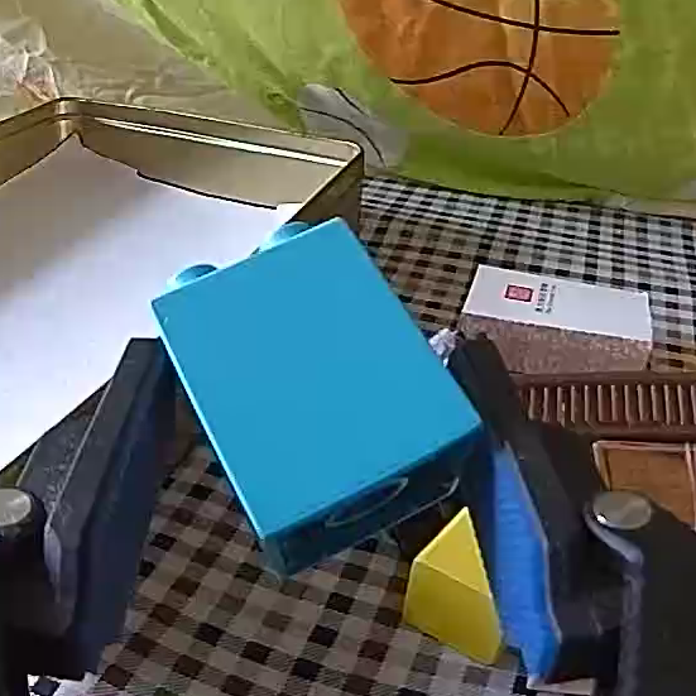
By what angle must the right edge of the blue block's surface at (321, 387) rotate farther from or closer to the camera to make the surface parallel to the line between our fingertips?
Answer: turn it farther from the camera by 2 degrees
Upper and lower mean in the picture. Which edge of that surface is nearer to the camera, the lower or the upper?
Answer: lower
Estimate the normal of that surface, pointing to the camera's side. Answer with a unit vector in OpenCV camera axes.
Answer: (0.01, -0.44, -0.90)
